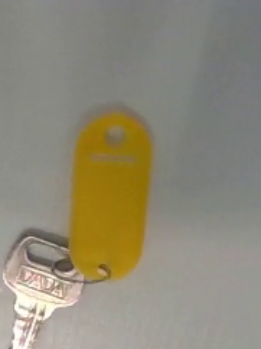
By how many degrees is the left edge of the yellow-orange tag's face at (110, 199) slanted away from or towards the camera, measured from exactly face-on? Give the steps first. Normal (right, down, forward): x=0.10, y=0.19, z=-0.98
Result: Towards the camera by 4 degrees.
